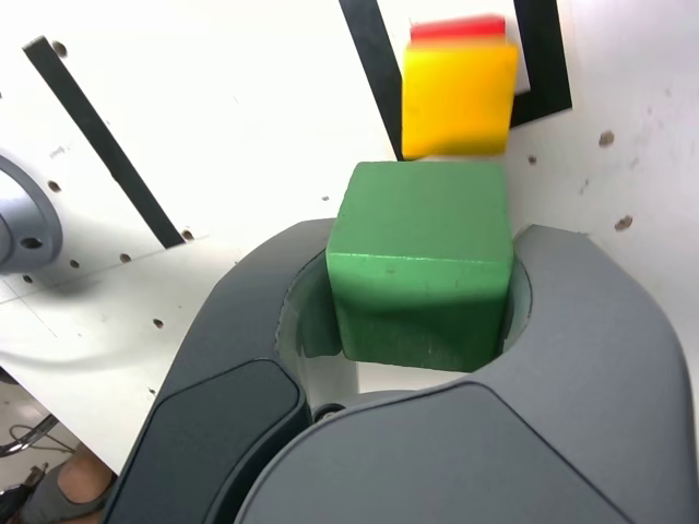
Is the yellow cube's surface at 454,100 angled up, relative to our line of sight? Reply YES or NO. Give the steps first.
Normal (right, down, forward): (-0.20, 0.54, -0.82)
Result: NO

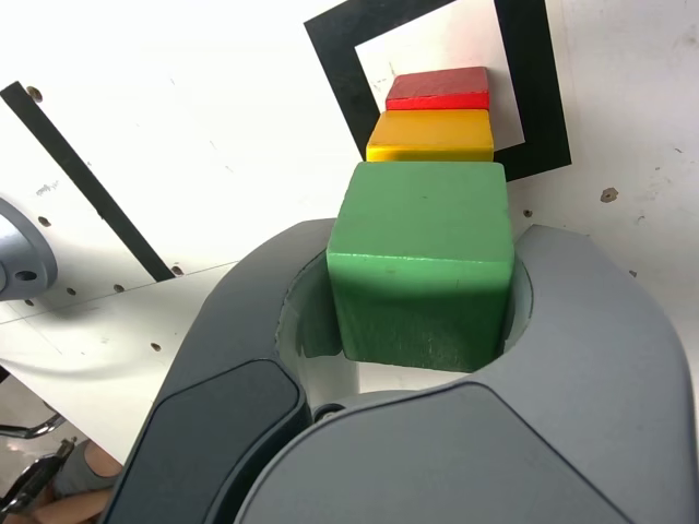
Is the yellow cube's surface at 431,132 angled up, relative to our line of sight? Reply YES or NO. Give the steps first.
Normal (right, down, forward): (-0.10, -0.78, -0.62)
Result: YES

